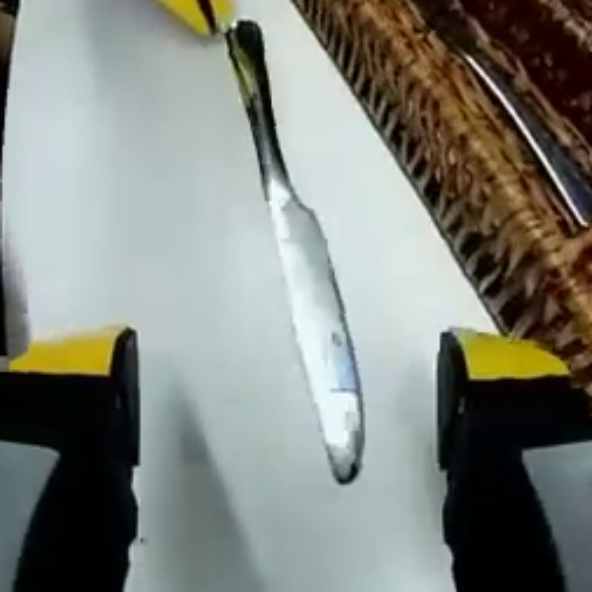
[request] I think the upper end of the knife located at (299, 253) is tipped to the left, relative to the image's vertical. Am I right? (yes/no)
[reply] Yes
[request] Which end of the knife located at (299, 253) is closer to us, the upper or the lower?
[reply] Lower
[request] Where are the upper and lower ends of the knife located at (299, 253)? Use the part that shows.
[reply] (237, 22) and (362, 479)
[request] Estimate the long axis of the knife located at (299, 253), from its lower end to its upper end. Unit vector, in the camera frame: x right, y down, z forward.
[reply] x=-0.23, y=-0.91, z=0.33
